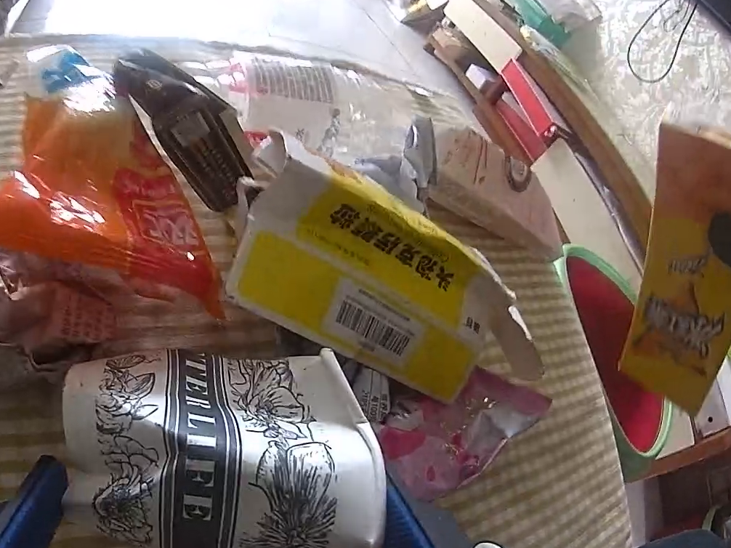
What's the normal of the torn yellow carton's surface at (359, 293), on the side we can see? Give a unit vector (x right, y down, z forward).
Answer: x=0.58, y=0.02, z=-0.82
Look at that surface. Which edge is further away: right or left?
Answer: The right edge.
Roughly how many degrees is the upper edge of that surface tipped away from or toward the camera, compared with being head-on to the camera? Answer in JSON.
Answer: {"direction": "toward", "degrees": 4}
